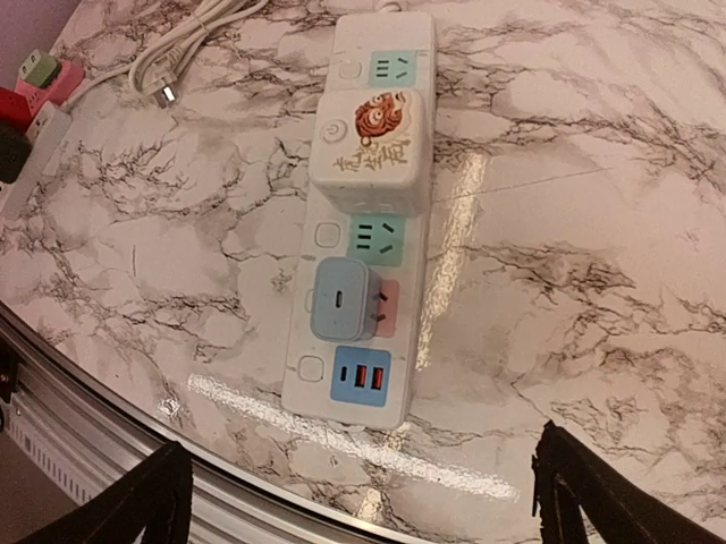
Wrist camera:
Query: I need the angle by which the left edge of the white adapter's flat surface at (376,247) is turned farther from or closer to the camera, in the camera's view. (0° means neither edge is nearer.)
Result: farther by 10°
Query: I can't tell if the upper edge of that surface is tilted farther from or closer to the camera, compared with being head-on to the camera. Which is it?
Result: farther
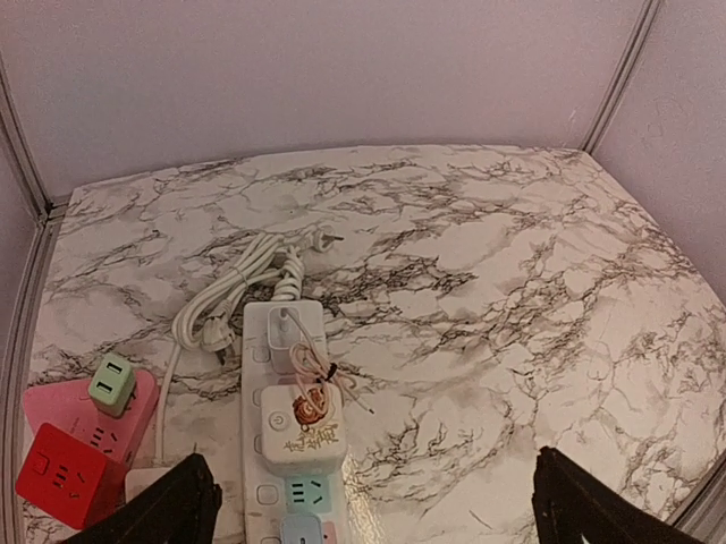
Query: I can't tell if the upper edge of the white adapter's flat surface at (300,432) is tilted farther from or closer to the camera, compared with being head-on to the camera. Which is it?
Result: farther
